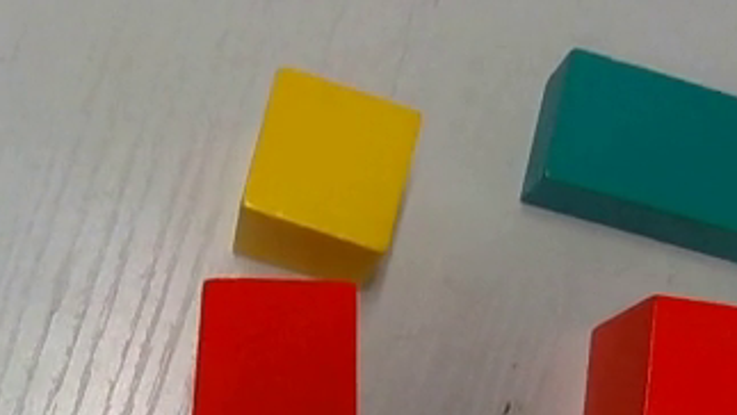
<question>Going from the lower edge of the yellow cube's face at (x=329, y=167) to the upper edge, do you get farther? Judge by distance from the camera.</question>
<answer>Yep</answer>
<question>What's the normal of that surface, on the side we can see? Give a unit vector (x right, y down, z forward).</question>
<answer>(0.18, -0.32, -0.93)</answer>
